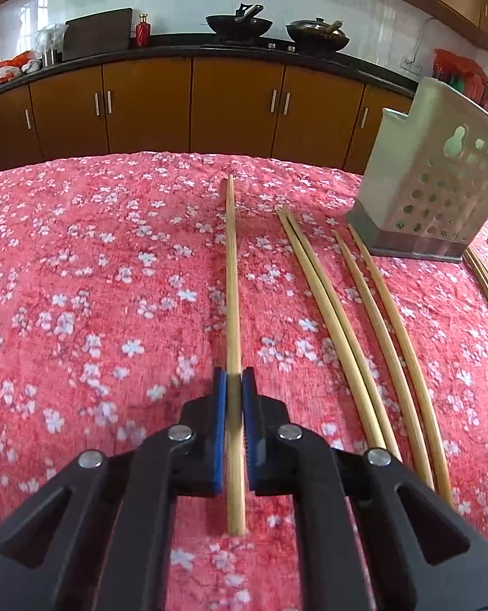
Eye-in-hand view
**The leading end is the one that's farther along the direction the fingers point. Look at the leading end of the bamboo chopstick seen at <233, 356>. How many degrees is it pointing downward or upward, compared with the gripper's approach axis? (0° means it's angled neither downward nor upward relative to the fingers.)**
Up by 36 degrees

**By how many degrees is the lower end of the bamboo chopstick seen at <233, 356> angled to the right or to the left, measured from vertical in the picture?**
Right by 1 degree

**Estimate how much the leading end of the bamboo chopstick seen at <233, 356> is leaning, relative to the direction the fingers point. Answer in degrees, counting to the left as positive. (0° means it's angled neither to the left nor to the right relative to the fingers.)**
1

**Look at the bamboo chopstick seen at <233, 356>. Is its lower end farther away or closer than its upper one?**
Closer

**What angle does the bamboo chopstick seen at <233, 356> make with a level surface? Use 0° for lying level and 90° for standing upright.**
0 degrees

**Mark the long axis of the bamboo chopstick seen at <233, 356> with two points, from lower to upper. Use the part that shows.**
<236, 535> and <230, 175>

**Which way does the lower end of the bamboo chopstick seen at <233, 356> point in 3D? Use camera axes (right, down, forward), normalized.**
x=0.04, y=0.78, z=-0.63

